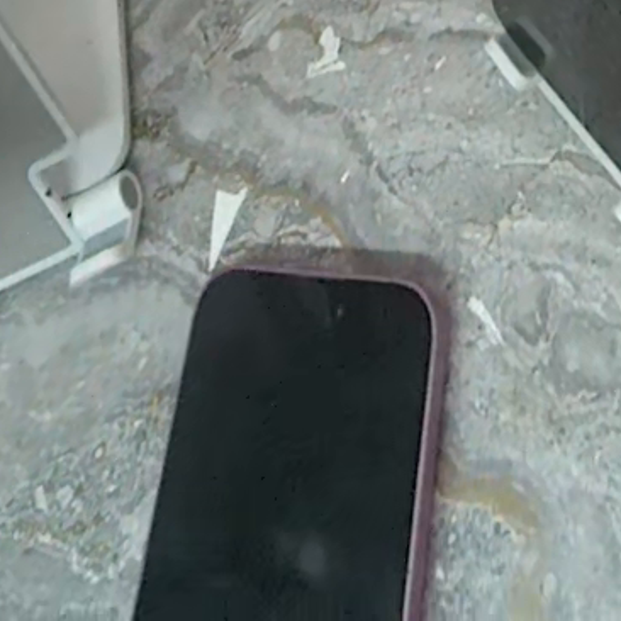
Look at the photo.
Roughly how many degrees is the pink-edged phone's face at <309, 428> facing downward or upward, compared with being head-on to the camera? upward by 2°
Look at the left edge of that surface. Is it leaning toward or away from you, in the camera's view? away from me
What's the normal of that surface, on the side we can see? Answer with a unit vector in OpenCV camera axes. [-0.45, -0.10, -0.89]
